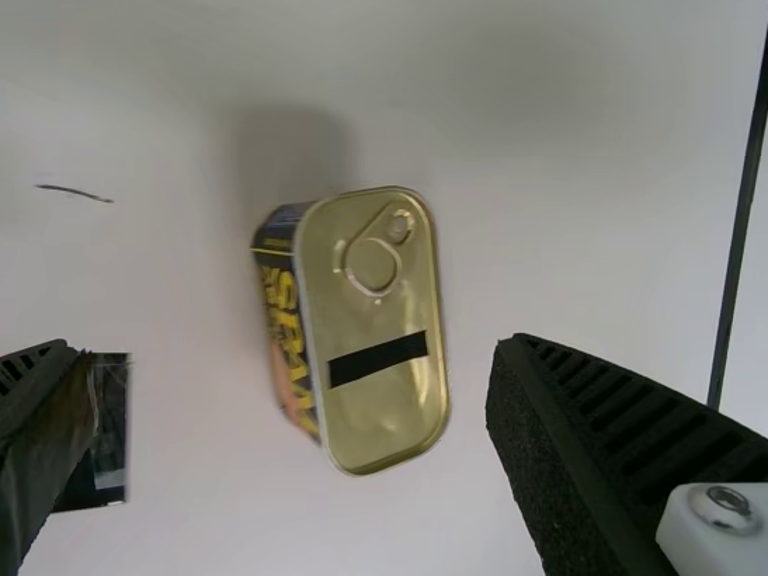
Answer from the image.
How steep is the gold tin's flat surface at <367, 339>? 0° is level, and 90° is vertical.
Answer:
2 degrees.
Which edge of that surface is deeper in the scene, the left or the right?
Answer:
Right.
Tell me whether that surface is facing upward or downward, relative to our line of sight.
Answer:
Down.
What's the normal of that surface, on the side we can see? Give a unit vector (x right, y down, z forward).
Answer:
[0.52, 0.15, -0.84]
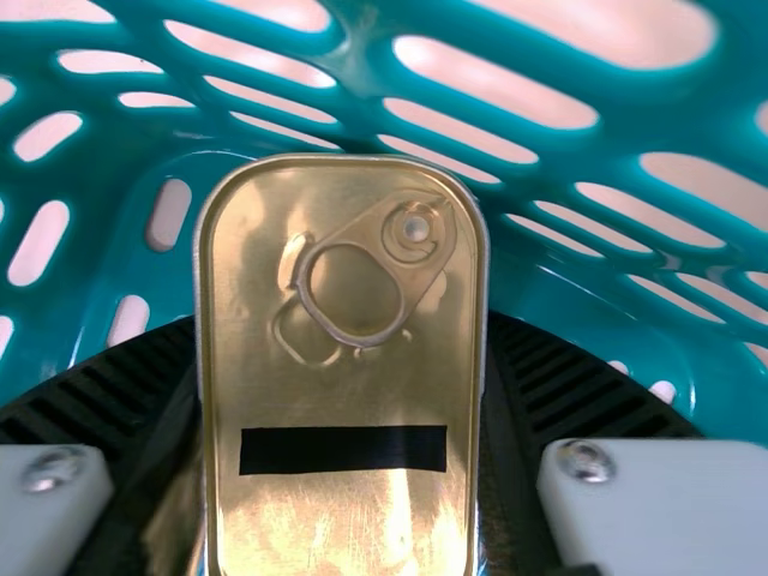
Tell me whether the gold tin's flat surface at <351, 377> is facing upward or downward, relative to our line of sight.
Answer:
Down.
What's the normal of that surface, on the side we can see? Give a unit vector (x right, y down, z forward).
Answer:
[0.07, 0.08, -0.99]
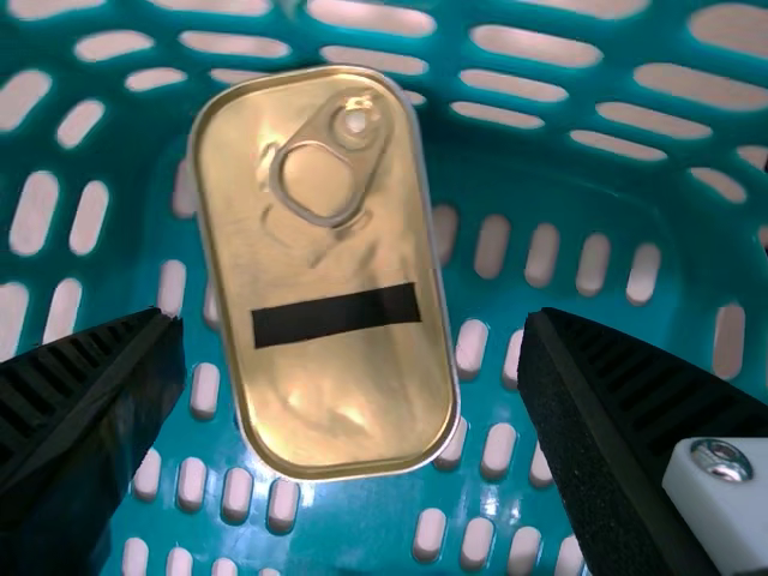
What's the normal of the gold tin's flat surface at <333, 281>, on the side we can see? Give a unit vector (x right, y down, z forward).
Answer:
[-0.11, 0.02, -0.99]
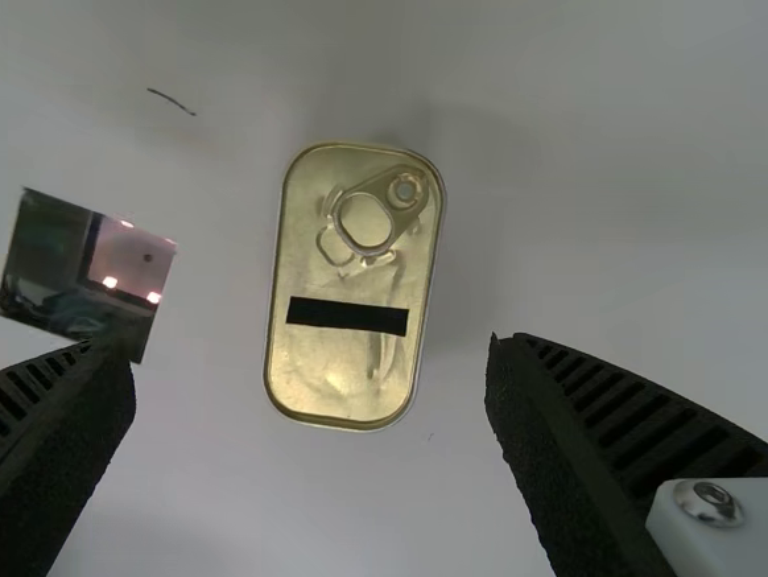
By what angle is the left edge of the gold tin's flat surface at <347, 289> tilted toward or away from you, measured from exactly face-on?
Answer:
0 degrees.
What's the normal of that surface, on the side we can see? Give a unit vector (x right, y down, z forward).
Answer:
[0.07, 0.11, -0.99]
